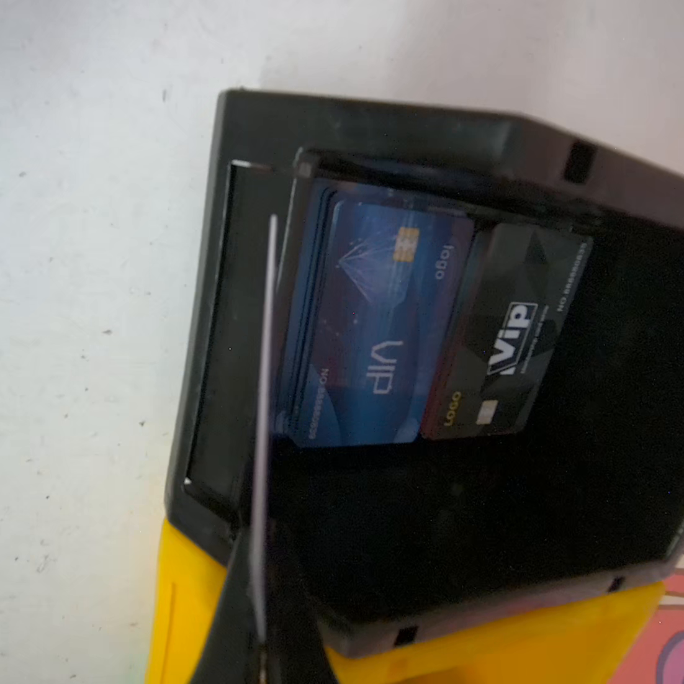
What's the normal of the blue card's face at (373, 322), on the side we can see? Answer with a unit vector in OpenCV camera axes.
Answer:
x=0.45, y=0.39, z=-0.81
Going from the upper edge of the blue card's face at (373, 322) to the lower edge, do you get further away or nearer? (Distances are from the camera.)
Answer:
Further away
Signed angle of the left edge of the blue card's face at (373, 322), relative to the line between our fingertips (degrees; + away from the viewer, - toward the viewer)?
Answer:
-16
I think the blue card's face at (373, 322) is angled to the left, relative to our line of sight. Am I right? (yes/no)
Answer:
No
